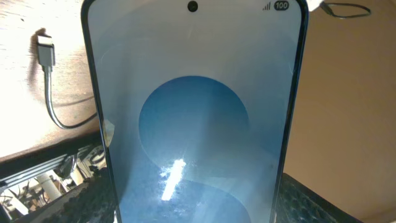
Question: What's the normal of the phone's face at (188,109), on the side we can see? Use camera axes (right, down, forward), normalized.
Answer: (0.00, 0.34, -0.94)

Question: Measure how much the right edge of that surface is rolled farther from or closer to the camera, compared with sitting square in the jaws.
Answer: 0 degrees

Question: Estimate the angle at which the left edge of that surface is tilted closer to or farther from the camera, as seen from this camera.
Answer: 3 degrees farther from the camera

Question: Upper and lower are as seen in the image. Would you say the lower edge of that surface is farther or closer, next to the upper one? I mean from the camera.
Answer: Farther

